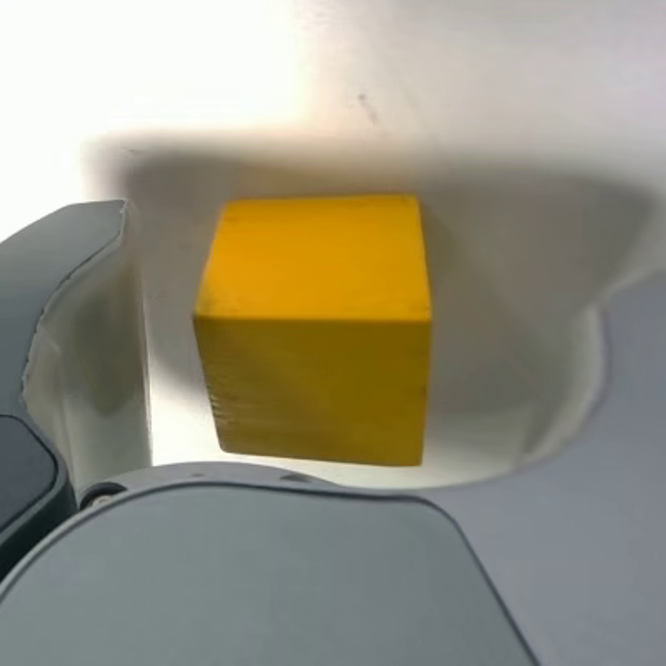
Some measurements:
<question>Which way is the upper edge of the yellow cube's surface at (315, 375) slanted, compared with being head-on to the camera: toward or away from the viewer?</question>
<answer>toward</answer>
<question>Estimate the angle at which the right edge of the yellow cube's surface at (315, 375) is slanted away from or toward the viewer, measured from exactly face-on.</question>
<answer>2° toward</answer>
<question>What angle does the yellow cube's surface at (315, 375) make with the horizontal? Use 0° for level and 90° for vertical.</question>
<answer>3°</answer>
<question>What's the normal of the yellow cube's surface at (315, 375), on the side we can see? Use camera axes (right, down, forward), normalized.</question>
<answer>(0.00, 0.66, -0.75)</answer>
